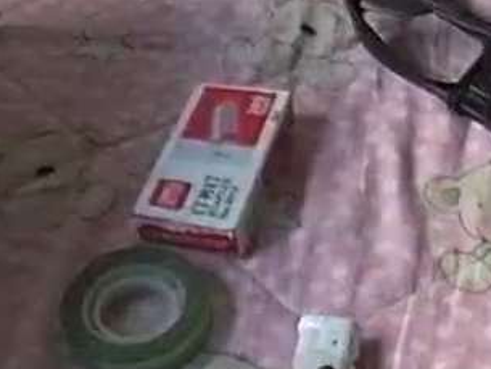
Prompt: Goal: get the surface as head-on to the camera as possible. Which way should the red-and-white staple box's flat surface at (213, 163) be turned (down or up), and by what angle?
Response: Turn it 45 degrees down

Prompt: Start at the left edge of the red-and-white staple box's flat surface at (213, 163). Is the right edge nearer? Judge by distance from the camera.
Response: Yes

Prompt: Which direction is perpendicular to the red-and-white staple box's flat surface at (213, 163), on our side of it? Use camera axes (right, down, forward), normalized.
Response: x=-0.13, y=-0.68, z=-0.72

